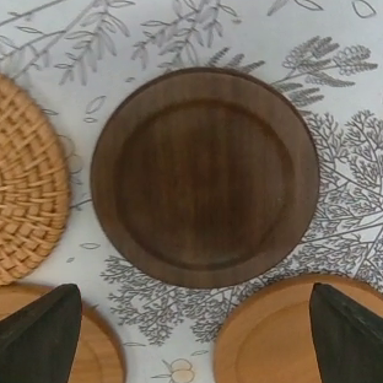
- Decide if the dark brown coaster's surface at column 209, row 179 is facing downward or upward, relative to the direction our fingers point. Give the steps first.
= Normal (right, down, forward): (-0.02, 0.32, -0.95)
Fingers: (0.02, -0.71, 0.71)
Result: Up.
